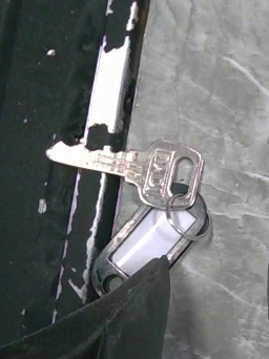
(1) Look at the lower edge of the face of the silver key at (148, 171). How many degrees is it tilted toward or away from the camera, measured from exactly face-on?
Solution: 10° toward.
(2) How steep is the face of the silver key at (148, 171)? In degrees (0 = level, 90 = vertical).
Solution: 3°.
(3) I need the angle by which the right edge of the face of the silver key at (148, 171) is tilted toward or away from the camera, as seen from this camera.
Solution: 3° toward.
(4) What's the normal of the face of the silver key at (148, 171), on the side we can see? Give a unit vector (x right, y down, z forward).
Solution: (-0.09, -0.16, -0.98)
